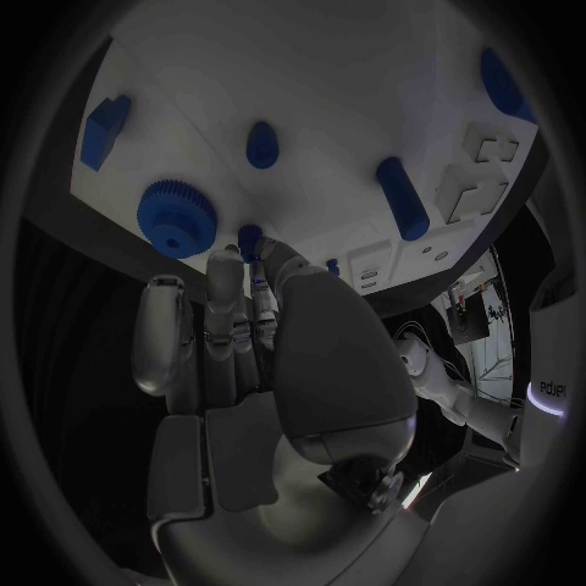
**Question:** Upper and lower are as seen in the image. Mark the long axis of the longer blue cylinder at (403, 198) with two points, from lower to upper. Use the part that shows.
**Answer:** (419, 238) and (383, 160)

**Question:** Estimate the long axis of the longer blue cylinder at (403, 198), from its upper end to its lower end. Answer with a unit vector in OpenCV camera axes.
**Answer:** [0.14, 0.94, -0.31]

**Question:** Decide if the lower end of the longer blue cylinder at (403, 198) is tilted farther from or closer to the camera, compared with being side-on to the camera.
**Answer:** Closer.

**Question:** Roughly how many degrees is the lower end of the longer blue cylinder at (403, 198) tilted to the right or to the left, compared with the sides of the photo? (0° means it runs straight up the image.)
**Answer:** 25° right.

